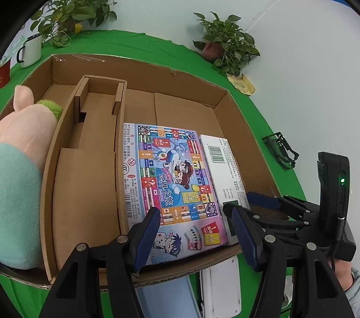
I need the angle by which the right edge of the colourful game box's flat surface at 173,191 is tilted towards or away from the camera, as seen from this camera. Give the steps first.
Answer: Normal (right, down, forward): x=0.40, y=-0.50, z=-0.77
Result: 23 deg away from the camera.
